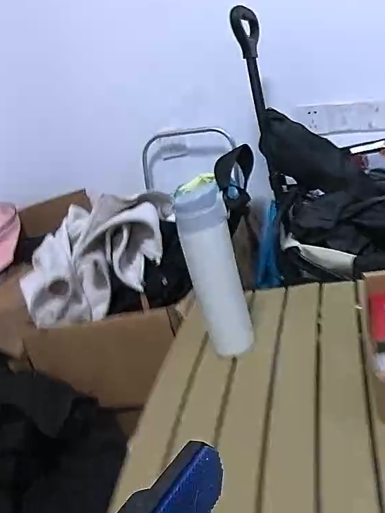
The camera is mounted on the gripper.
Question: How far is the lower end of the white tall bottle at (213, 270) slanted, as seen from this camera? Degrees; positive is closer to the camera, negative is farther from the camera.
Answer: -25

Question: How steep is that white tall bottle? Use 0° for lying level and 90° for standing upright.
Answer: 89 deg

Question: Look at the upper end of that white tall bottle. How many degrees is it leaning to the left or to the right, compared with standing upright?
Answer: to the left by 1 deg

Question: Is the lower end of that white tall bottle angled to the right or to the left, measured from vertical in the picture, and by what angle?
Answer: to the right by 16 deg

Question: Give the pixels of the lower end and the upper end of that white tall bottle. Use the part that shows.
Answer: (239, 354) and (191, 185)

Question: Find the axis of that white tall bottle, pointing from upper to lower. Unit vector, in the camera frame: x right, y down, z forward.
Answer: x=0.28, y=0.89, z=0.36

